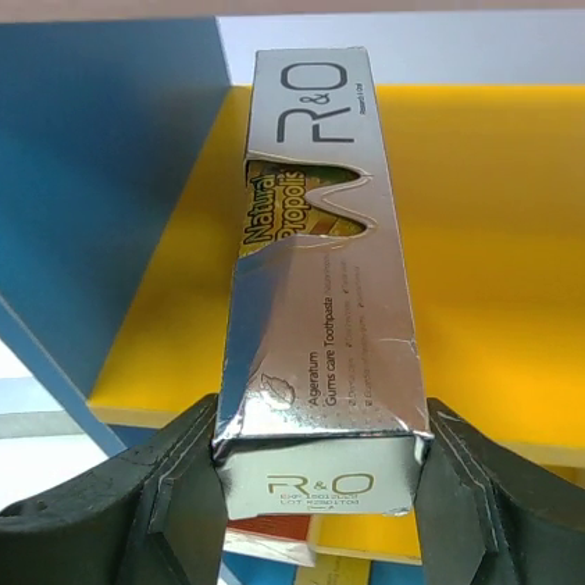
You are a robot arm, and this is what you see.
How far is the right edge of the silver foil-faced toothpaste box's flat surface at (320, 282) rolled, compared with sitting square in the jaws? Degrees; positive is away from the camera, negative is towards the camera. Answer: -1
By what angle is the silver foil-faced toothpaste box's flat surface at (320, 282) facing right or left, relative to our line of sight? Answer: 1° left
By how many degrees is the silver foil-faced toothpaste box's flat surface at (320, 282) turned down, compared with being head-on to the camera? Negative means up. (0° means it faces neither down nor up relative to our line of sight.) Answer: -44
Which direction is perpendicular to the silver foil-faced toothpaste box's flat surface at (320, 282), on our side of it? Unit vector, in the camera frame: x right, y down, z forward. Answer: (-0.06, -0.68, -0.73)
